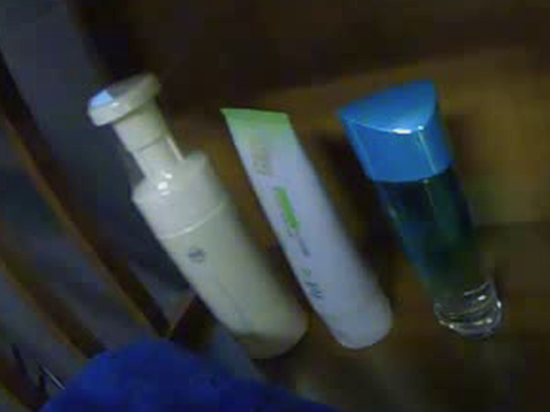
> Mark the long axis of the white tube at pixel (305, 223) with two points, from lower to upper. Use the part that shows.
(372, 344) and (247, 99)
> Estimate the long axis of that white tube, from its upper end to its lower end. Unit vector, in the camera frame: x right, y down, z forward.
[0.41, 0.83, 0.37]
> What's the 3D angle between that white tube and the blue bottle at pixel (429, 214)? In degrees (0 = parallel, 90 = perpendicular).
8 degrees
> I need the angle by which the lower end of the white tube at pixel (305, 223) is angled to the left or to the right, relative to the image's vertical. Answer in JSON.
{"direction": "right", "degrees": 27}
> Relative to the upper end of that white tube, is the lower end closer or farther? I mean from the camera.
farther
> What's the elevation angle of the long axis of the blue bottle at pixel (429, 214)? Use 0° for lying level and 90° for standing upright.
87 degrees
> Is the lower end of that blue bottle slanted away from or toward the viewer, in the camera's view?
away
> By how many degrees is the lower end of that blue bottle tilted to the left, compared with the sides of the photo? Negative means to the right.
-22
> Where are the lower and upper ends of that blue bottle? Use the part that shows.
(480, 337) and (382, 90)
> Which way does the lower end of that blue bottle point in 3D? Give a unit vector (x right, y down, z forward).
[0.42, 0.76, 0.49]
